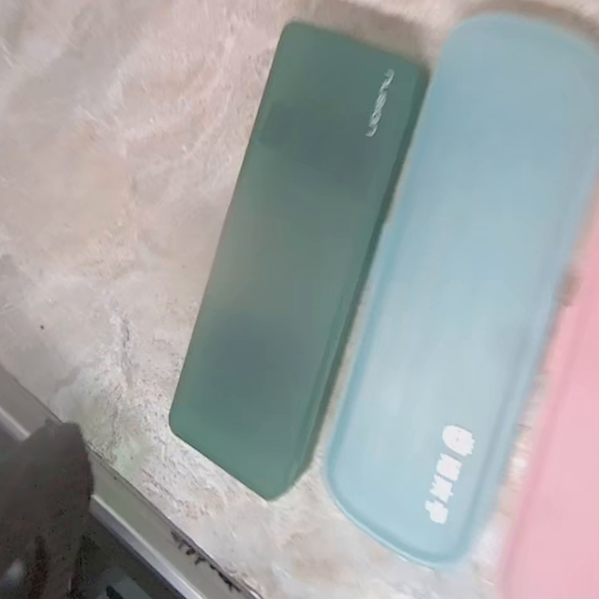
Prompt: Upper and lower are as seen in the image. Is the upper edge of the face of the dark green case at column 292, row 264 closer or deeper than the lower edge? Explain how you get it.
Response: Normal (right, down, forward): [-0.48, 0.17, -0.86]
Result: closer

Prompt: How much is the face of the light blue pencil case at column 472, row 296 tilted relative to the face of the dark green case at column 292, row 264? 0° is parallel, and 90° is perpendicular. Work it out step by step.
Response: Normal (right, down, forward): [-0.52, 0.20, -0.83]
Other normal: [-0.48, 0.17, -0.86]
Result: 3°

